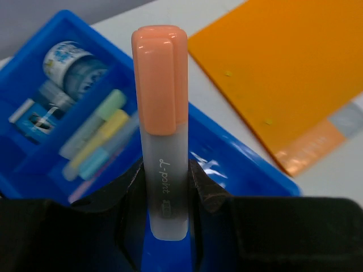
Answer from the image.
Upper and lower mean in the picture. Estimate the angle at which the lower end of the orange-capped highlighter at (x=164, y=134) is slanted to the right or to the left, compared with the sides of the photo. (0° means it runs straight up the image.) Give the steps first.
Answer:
Ends: lower (x=170, y=241); upper (x=159, y=25)
Result: to the right by 3°
